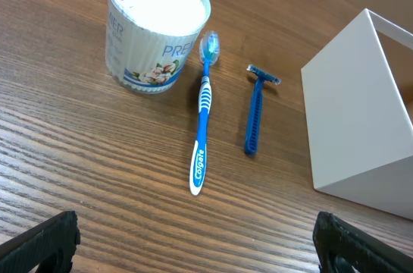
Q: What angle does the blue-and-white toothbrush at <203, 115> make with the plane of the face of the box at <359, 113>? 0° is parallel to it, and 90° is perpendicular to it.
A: 4°
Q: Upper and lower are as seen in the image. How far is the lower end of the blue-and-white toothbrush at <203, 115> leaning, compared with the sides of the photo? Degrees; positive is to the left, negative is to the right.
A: 5
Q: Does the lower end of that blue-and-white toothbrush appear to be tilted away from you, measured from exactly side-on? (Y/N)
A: N
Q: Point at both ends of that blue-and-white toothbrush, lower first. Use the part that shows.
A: <195, 195> and <210, 31>
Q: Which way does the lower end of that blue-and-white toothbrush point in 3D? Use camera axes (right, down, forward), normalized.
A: [-0.07, 0.87, -0.49]
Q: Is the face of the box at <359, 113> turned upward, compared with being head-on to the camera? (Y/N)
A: Y
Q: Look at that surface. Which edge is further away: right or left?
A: left
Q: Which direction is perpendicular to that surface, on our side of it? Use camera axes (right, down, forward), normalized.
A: [-0.92, -0.30, -0.27]
